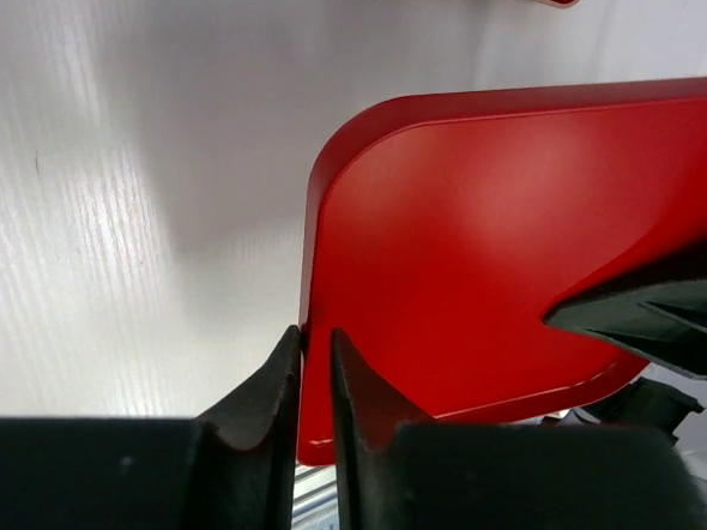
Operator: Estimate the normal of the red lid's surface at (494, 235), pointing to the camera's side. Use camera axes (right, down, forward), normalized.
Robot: x=0.30, y=0.67, z=-0.68
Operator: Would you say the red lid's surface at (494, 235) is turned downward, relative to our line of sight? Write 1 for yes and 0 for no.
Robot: 1
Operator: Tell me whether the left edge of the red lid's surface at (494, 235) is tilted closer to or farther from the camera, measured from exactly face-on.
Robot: Closer to the camera
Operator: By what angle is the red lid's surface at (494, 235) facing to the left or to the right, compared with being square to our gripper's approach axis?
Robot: To the right by 14°
